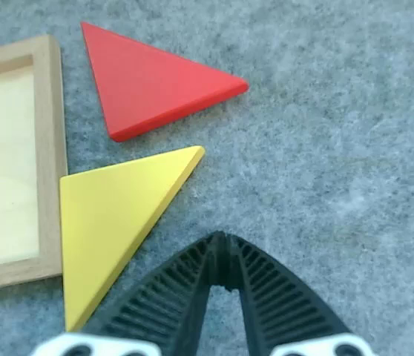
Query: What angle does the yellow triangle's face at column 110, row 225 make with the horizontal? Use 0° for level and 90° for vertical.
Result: 1 degree
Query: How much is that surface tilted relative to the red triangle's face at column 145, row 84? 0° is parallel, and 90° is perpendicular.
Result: 2 degrees
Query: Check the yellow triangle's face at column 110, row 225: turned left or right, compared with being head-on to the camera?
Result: left
